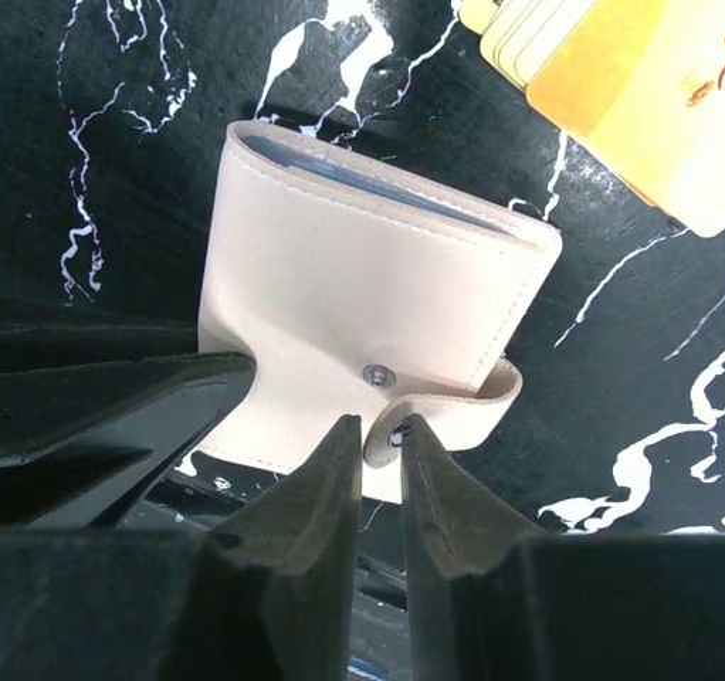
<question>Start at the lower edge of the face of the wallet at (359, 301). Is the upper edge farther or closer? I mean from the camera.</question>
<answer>Closer.</answer>
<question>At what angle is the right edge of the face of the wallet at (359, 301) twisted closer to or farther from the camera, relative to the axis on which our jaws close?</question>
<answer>Closer to the camera by 8°.</answer>
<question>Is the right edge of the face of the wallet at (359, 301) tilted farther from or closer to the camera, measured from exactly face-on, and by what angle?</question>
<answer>Closer to the camera by 11°.</answer>
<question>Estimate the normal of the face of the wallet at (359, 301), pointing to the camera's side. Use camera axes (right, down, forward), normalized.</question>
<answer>[-0.16, 0.62, -0.77]</answer>
